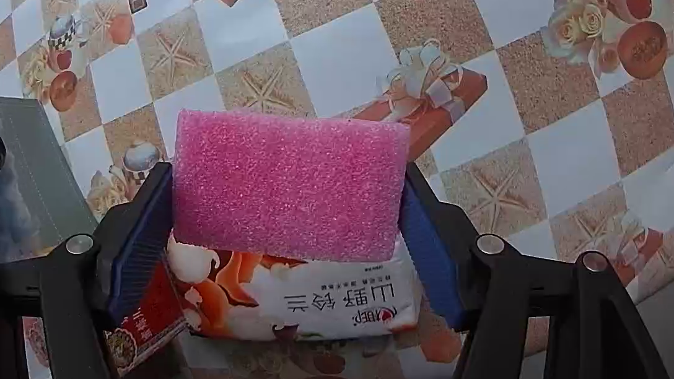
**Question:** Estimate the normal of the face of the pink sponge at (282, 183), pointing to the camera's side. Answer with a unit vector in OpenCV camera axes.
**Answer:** x=0.05, y=0.16, z=-0.99

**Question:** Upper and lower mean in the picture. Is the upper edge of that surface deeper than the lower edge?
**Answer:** No

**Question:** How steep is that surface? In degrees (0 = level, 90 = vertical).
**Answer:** 14 degrees

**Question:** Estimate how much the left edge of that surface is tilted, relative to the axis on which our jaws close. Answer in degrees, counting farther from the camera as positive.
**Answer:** 5

